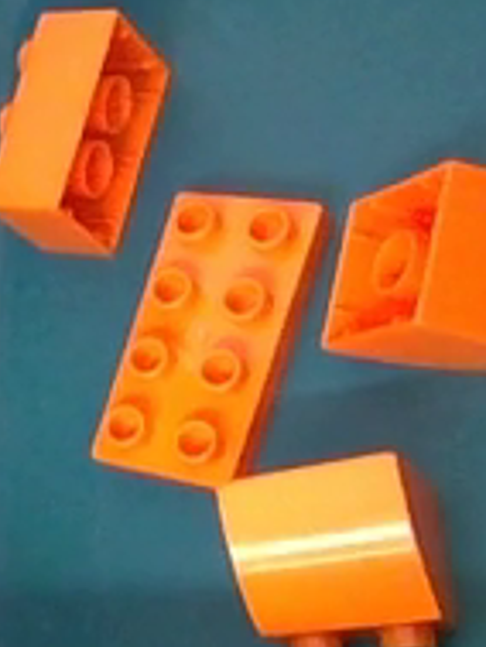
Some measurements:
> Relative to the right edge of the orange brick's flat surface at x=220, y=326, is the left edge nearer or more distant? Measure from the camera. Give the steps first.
Normal (right, down, forward): [-0.32, -0.29, -0.90]
Result: more distant
